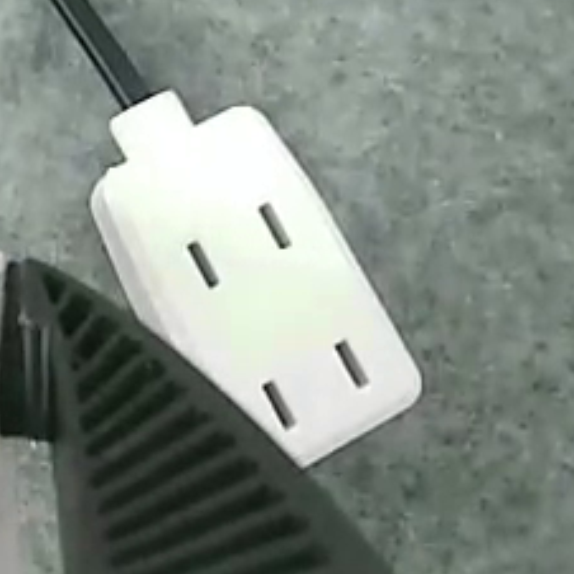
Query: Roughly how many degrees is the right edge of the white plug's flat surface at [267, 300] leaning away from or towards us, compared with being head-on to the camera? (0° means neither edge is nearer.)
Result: away by 14°
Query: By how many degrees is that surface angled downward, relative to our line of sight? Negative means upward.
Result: -7
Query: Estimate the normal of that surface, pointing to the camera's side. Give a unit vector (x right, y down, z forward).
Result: x=0.26, y=-0.13, z=-0.96
